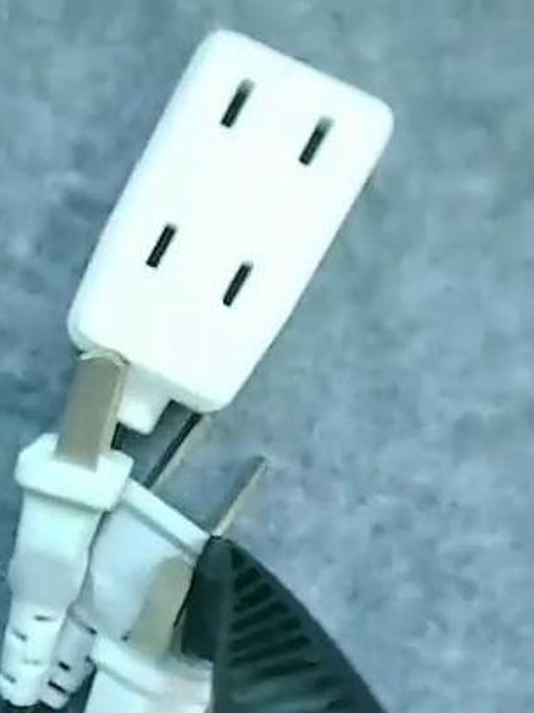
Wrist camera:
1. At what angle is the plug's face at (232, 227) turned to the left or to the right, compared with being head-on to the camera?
right by 8 deg
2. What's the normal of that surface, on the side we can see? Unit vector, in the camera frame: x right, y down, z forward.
[0.19, -0.06, -0.98]
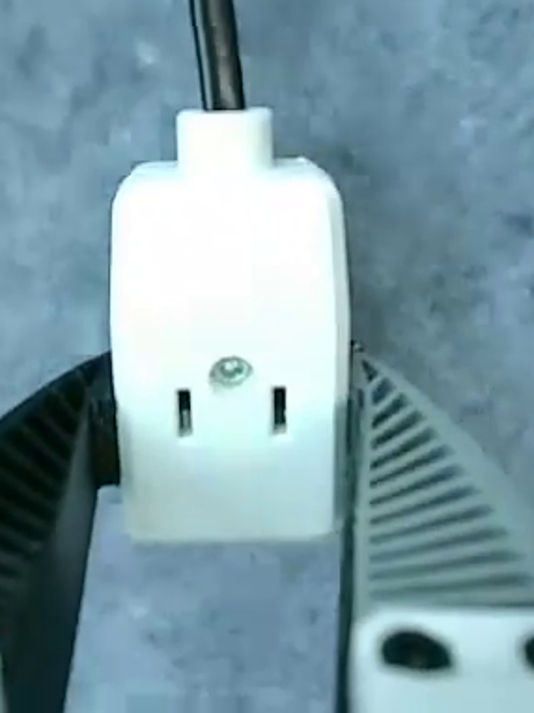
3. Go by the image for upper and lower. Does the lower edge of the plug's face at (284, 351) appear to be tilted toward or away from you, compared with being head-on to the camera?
away
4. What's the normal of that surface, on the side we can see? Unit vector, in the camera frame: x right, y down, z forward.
[0.06, 0.33, -0.94]
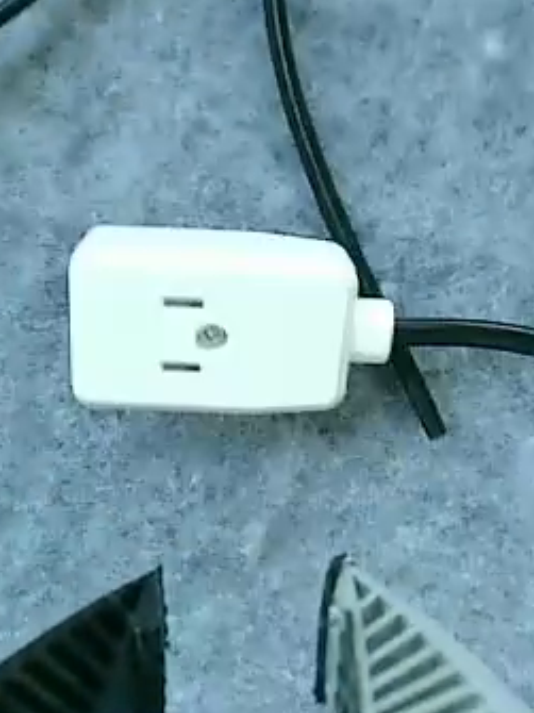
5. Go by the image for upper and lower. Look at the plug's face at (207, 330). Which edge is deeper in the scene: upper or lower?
lower
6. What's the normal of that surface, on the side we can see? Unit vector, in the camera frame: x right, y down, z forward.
[-0.05, 0.30, -0.95]
